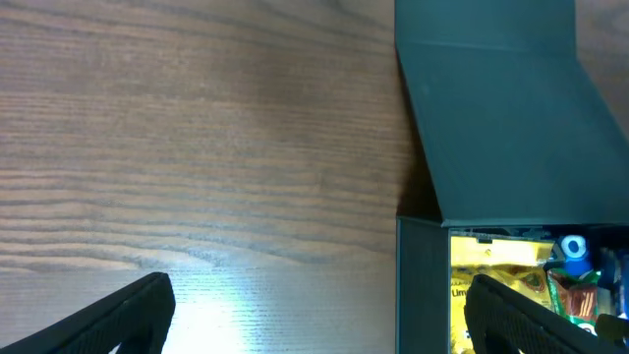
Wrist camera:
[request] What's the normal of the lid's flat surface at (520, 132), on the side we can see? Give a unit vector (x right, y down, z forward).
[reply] x=0.13, y=-0.47, z=-0.87
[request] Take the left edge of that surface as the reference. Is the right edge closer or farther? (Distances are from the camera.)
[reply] Farther.
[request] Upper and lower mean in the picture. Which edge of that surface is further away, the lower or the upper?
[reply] Upper.
